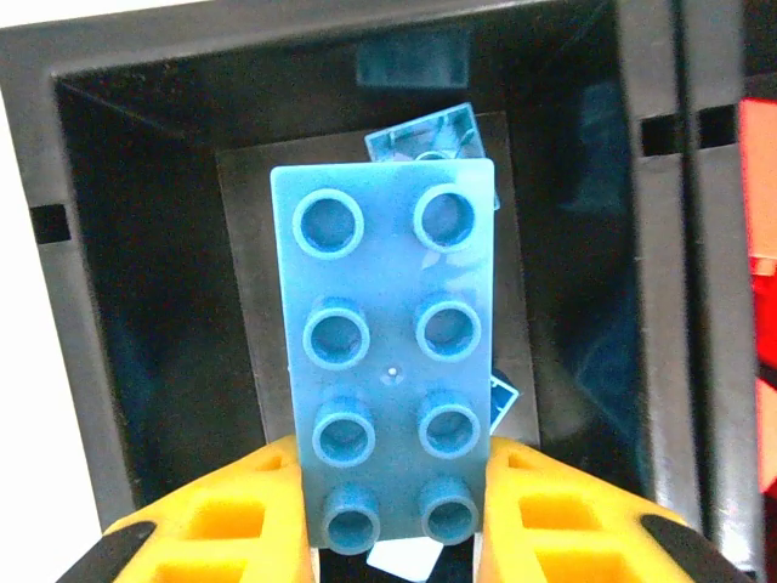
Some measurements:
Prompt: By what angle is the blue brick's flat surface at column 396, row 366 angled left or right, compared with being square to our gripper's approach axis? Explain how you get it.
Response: Normal (right, down, forward): (0.10, 0.22, -0.97)
Fingers: (0.01, -0.43, 0.90)
Result: right by 7 deg

